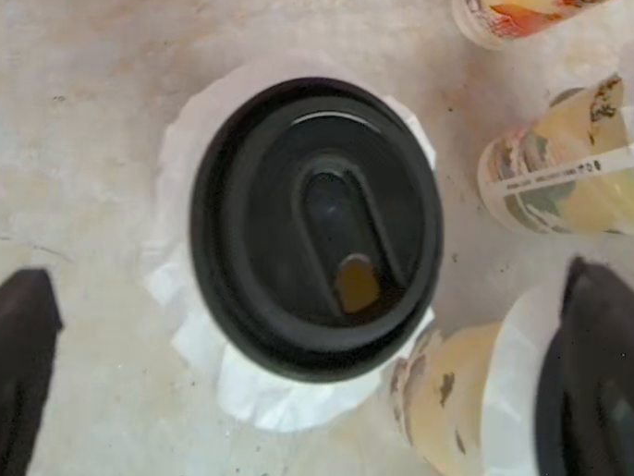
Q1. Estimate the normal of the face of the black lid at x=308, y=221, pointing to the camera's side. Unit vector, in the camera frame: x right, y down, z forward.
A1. [0.29, -0.06, -0.95]

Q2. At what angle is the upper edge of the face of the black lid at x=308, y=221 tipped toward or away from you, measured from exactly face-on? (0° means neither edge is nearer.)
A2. away by 5 deg

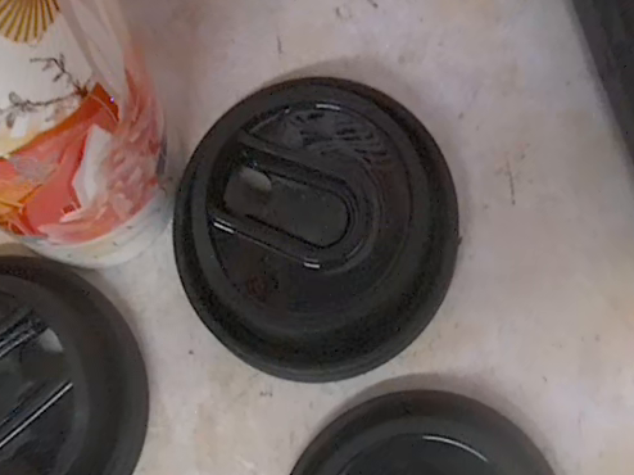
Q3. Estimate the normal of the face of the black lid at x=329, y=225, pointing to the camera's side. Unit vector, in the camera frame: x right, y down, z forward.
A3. [-0.08, -0.32, -0.94]

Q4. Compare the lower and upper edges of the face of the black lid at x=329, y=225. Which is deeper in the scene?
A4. upper

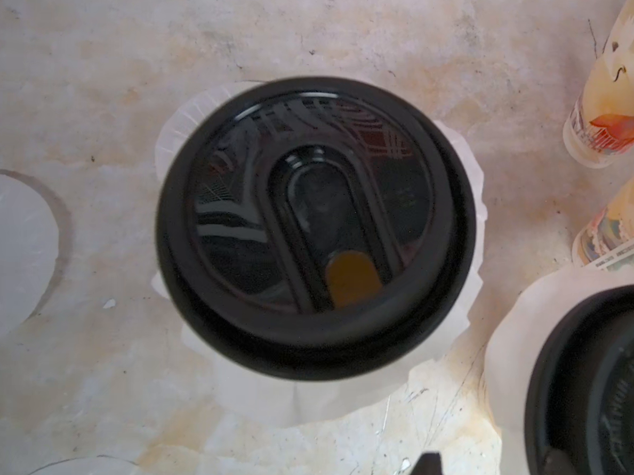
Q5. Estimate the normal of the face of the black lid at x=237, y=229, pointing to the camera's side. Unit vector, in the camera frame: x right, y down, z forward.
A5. [-0.21, -0.31, -0.93]

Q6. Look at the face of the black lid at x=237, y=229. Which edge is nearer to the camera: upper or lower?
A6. lower

